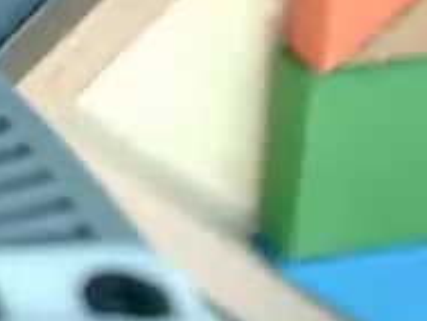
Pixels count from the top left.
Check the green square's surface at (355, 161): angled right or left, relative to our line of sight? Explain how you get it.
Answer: Normal (right, down, forward): (0.42, 0.60, -0.68)
Result: Right.
